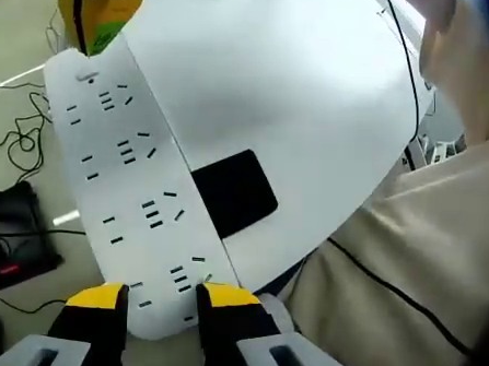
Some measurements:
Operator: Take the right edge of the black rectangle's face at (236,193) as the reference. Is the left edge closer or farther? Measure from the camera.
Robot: Closer.
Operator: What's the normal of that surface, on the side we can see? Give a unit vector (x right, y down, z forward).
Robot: x=0.43, y=-0.26, z=-0.86
